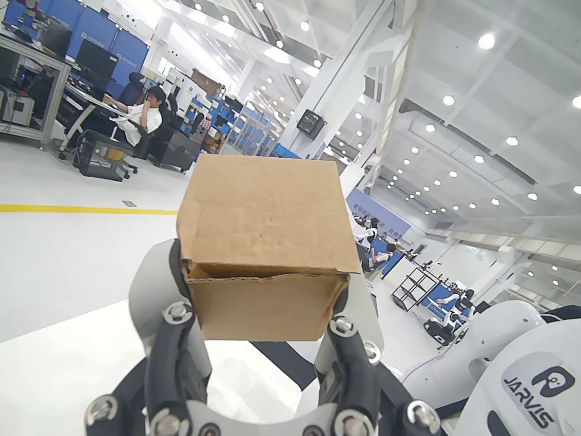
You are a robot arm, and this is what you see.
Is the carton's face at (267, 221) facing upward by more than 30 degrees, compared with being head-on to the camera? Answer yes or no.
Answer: Yes
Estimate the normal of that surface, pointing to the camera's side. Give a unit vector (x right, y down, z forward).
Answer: (0.13, -0.68, -0.72)
